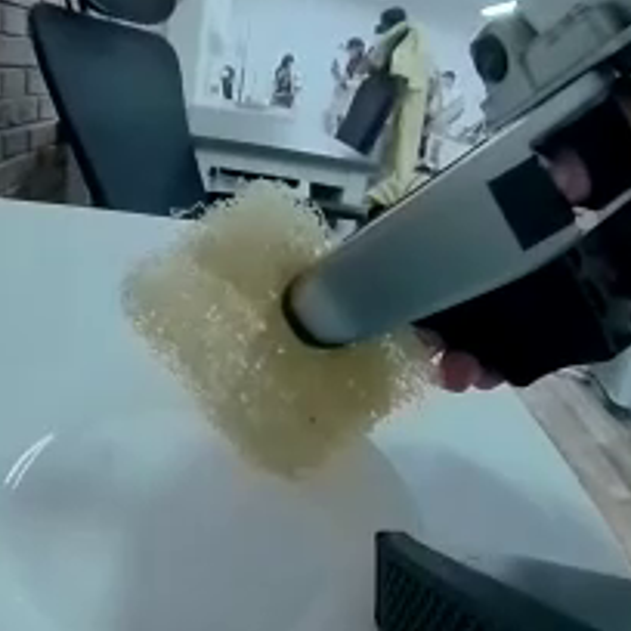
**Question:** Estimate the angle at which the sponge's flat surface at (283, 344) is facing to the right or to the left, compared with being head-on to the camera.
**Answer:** right by 17 deg

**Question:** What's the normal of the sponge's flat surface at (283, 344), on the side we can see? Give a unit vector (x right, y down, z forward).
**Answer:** [0.35, -0.04, -0.93]

